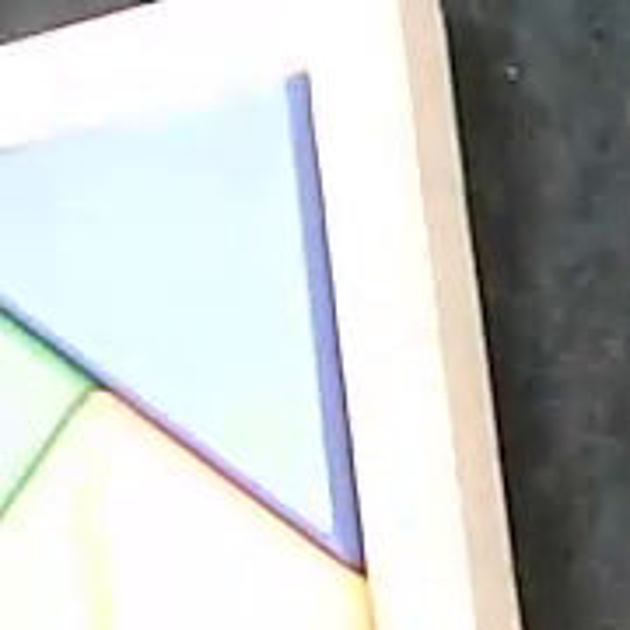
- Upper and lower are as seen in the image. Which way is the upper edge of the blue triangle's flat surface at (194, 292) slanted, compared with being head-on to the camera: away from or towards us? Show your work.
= Normal (right, down, forward): [-0.57, -0.30, -0.76]
Result: away
